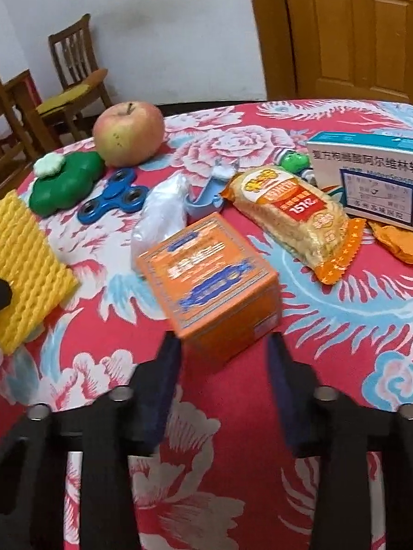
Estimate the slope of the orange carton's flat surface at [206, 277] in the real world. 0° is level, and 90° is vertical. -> 3°
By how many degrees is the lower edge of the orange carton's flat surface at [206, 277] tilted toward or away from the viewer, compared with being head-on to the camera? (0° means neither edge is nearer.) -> Toward by 33°
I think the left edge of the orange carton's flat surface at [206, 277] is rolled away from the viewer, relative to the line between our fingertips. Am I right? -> Yes
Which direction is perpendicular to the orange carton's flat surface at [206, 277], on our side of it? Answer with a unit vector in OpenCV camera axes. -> [-0.26, -0.53, -0.81]
